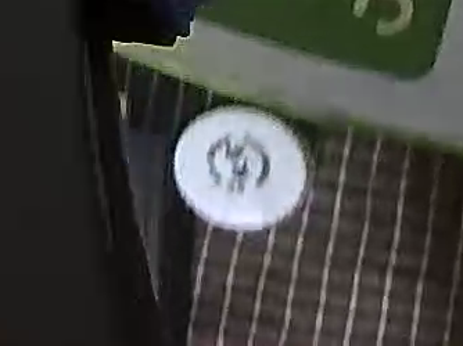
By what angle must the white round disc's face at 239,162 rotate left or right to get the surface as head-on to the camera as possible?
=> Turn it right by 14 degrees
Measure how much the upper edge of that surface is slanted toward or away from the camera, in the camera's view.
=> Toward by 2 degrees
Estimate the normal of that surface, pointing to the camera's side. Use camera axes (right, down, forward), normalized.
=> (-0.25, 0.04, -0.97)
